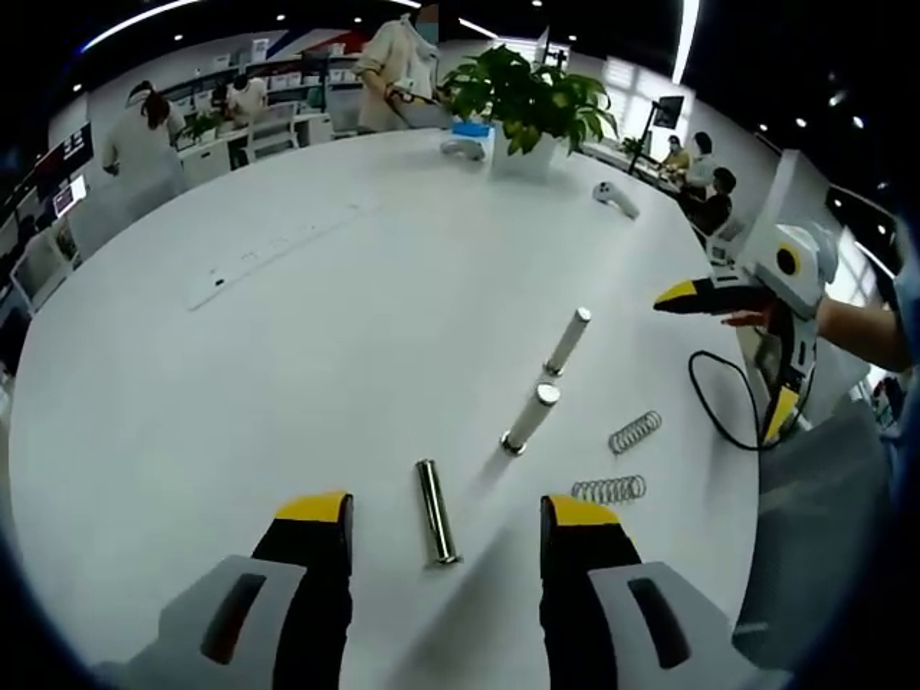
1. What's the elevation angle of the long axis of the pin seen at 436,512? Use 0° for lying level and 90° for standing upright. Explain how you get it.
Ends: lower 448,564; upper 424,460
Axis, upper to lower (right, down, forward): x=0.24, y=0.68, z=-0.69
Up: x=0.14, y=-0.67, z=-0.72
Result: 5°.
